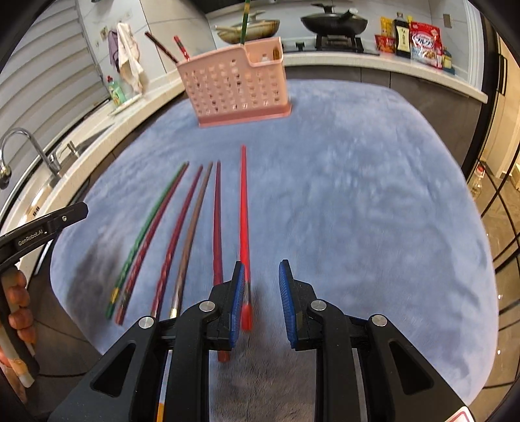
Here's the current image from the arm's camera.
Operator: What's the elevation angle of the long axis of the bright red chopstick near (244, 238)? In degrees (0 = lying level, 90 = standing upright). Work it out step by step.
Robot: Ends: upper (243, 145); lower (249, 330)
Axis, lower to upper (right, down, forward): x=-0.07, y=-0.76, z=0.65
Up: x=-0.19, y=-0.62, z=-0.76
Result: 1 degree
